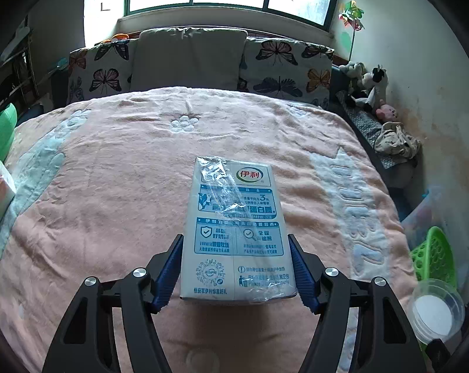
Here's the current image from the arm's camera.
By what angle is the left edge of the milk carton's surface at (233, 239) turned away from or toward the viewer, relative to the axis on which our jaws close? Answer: 7 degrees toward
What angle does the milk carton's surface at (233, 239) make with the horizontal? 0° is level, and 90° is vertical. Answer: 0 degrees
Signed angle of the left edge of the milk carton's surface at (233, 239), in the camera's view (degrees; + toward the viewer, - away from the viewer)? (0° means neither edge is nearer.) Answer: 8
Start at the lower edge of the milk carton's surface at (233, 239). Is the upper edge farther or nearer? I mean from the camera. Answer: farther
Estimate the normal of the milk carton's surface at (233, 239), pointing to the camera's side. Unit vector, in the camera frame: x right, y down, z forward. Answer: x=0.13, y=-0.61, z=-0.78
